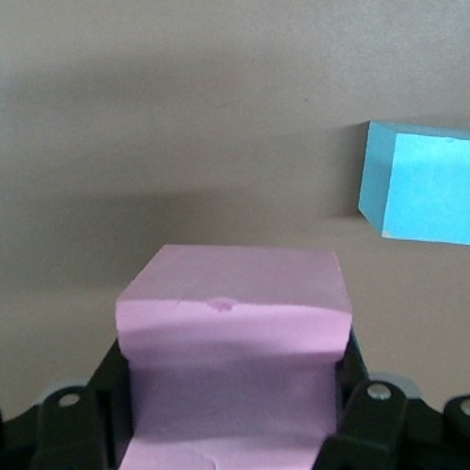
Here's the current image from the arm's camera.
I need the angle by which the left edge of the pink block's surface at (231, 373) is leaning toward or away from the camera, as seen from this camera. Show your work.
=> Normal (right, down, forward): x=-0.07, y=0.26, z=-0.96
Result: 5° away
